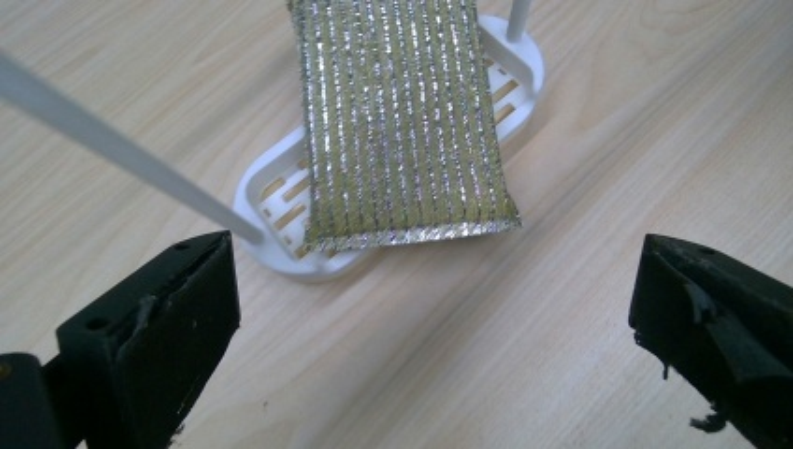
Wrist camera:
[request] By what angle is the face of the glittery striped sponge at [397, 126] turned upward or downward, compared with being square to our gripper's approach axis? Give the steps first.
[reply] Normal (right, down, forward): x=0.02, y=-0.18, z=-0.98
Fingers: x=0.00, y=-0.32, z=0.95
Result: upward by 29°
